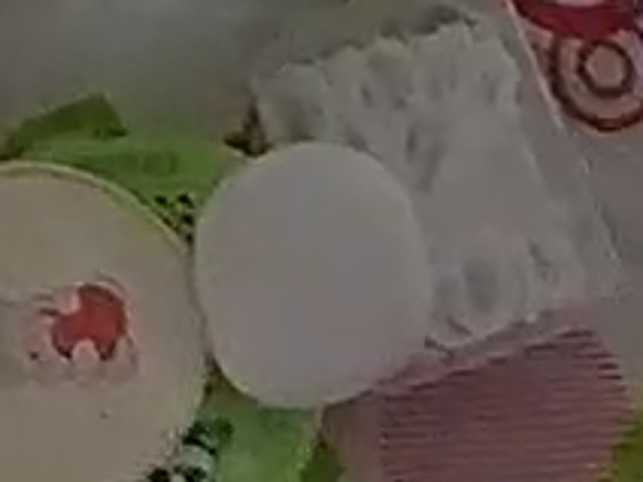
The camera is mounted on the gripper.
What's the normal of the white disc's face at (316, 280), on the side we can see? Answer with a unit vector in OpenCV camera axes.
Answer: (-0.18, -0.07, -0.98)
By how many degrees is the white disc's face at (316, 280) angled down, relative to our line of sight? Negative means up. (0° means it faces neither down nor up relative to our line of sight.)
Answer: -3
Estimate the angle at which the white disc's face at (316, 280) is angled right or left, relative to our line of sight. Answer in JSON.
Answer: {"direction": "left", "degrees": 10}
